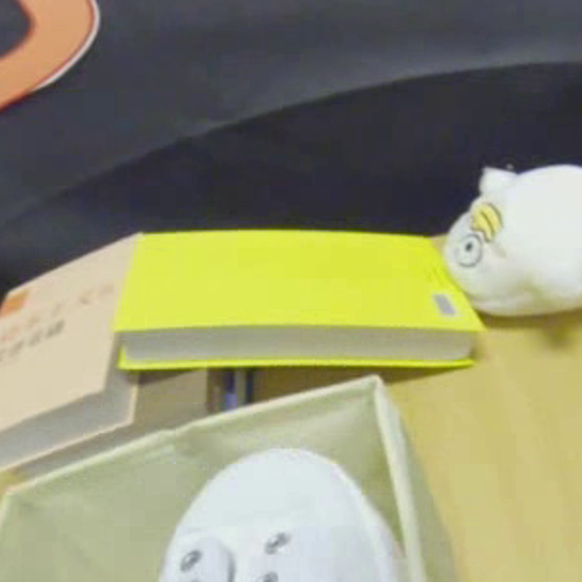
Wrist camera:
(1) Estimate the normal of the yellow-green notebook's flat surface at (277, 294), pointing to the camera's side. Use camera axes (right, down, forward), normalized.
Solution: [0.06, -0.84, -0.54]
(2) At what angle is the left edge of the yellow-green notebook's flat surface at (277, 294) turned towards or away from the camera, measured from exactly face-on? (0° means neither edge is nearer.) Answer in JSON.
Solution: {"direction": "towards", "degrees": 4}
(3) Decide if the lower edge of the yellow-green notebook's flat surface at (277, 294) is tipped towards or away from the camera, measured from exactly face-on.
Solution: Towards.
